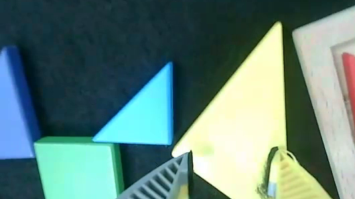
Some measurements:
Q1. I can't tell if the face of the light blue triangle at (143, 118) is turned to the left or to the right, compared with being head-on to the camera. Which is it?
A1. Left

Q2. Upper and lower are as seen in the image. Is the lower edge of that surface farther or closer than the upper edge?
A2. Farther

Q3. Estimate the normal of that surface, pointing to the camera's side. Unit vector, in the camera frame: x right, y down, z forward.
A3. (-0.18, 0.25, -0.95)

